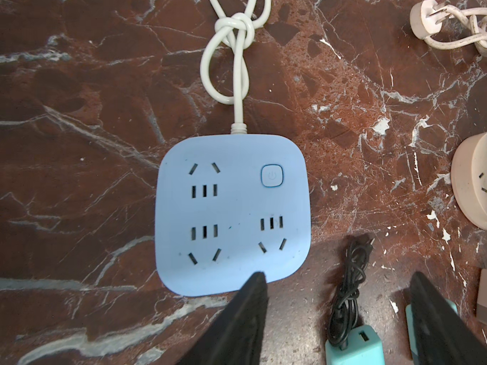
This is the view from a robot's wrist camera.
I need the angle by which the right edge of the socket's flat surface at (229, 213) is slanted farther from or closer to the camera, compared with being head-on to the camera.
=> Closer by 6°
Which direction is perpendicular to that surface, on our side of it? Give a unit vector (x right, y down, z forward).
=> [-0.07, -0.08, -0.99]
